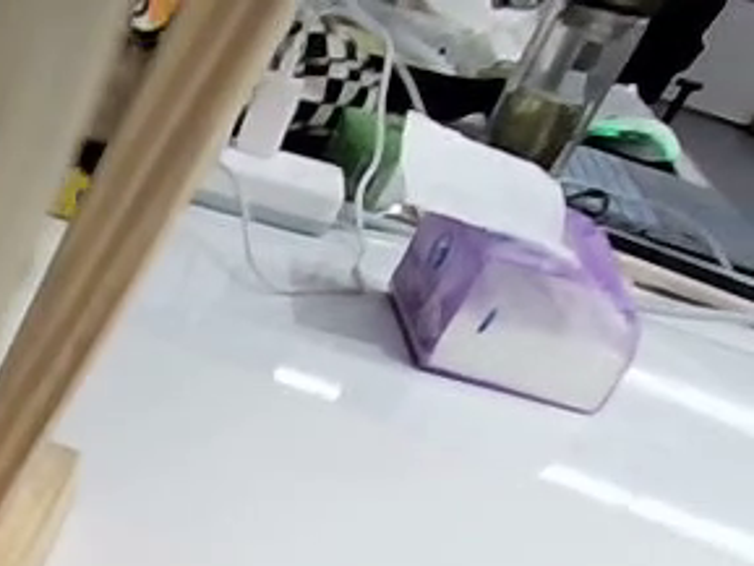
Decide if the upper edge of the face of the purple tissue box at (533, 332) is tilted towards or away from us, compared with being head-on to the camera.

Towards

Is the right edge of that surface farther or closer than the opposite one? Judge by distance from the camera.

Farther

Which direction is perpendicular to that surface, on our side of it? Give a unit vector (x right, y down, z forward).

x=0.18, y=0.24, z=-0.96

